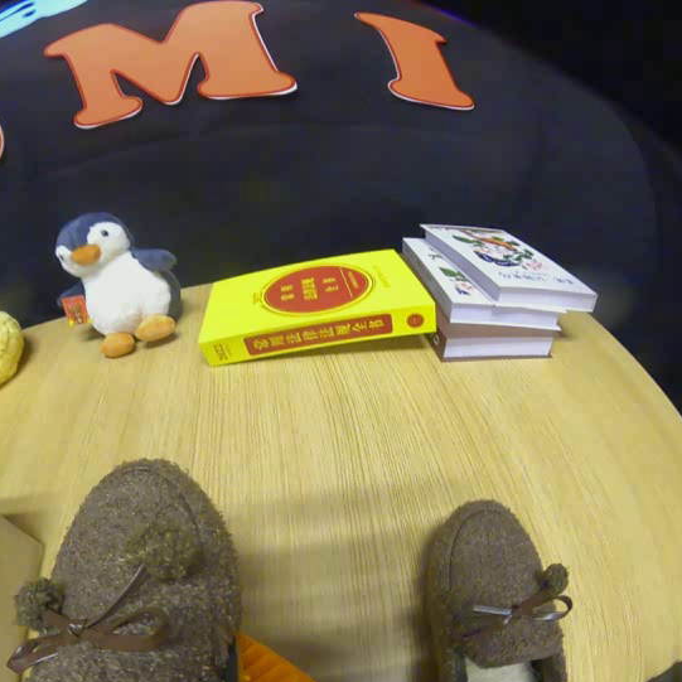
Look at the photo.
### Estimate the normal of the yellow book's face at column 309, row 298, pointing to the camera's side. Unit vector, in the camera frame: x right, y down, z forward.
x=-0.14, y=-0.79, z=-0.60

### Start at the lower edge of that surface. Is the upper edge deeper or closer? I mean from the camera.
deeper

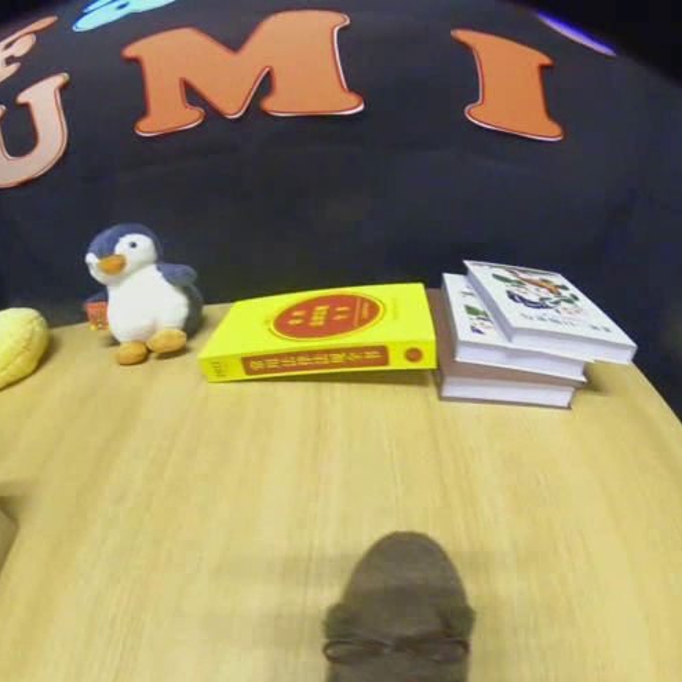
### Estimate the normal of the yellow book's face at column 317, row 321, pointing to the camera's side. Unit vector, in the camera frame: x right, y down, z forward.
x=-0.16, y=-0.86, z=-0.49

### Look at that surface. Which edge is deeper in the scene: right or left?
left

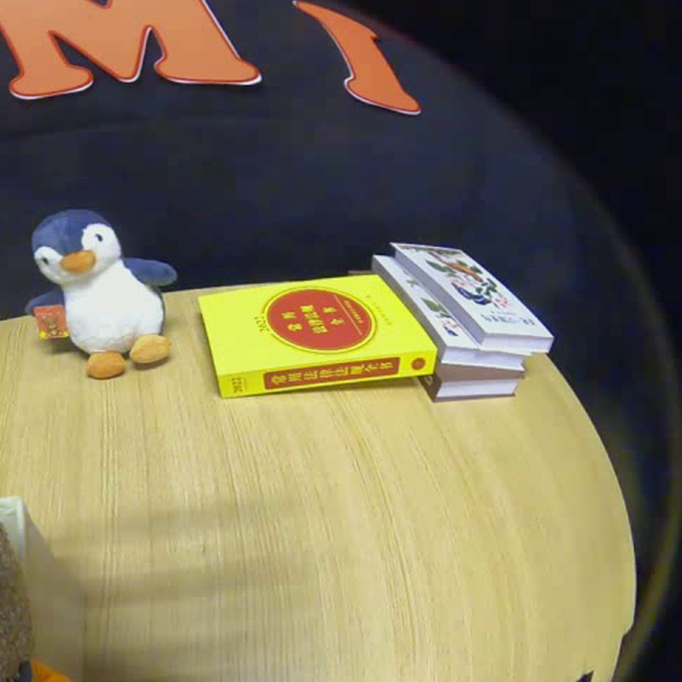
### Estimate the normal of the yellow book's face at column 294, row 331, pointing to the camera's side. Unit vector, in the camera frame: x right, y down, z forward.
x=0.05, y=-0.77, z=-0.63

